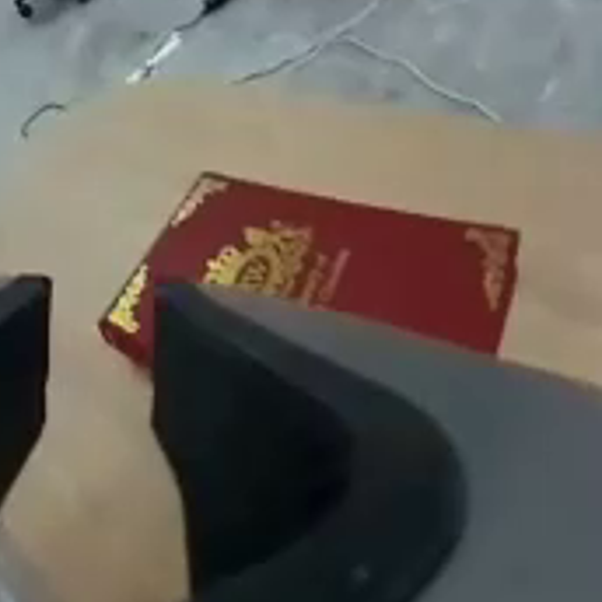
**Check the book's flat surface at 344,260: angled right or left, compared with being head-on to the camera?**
Left.

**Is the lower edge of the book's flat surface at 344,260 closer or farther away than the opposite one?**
Closer.

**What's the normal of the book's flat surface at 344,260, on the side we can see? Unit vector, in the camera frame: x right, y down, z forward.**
x=-0.24, y=-0.45, z=-0.86

